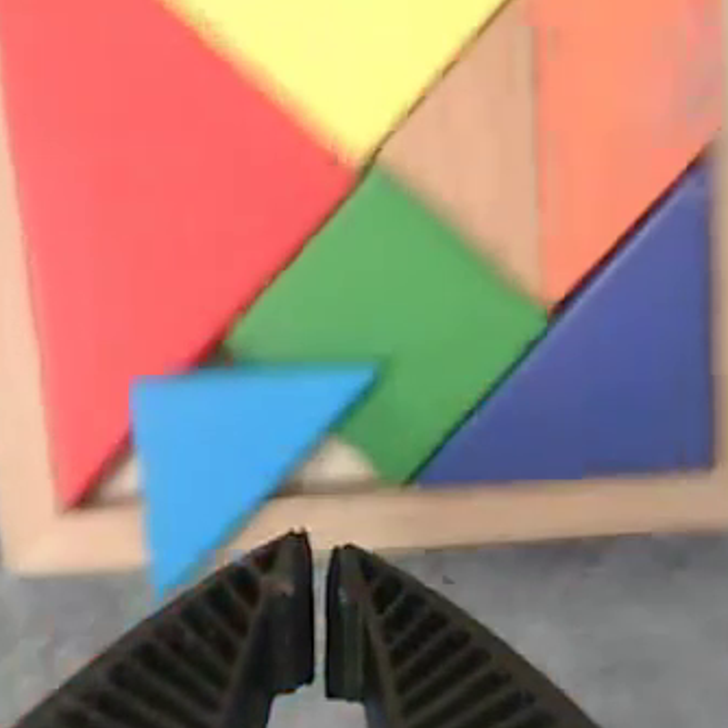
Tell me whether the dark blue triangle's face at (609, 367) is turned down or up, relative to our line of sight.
Down.
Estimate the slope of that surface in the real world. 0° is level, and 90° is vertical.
3°.
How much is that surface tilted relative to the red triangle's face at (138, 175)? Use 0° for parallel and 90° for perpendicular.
4°.
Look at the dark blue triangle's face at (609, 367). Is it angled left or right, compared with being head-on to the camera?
Right.
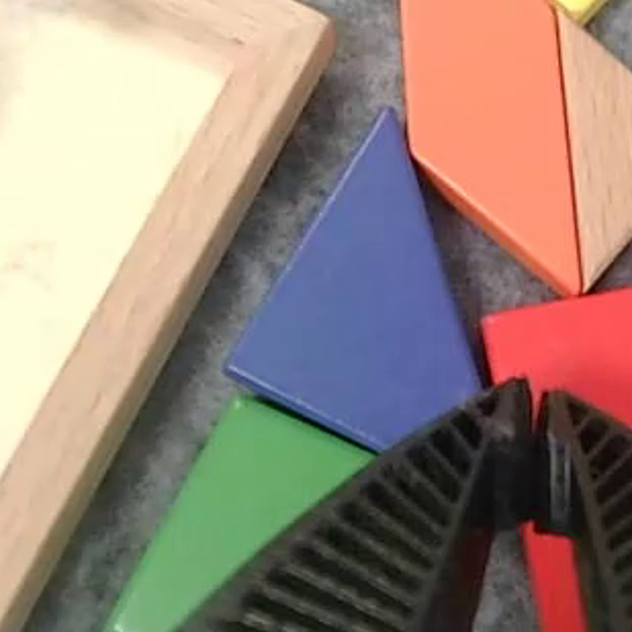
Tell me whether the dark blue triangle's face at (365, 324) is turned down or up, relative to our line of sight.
Up.
